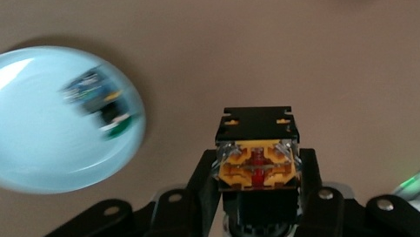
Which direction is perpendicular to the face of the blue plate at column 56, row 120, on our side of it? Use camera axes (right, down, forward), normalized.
(0.02, 0.53, -0.85)
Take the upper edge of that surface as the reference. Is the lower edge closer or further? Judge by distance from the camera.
further
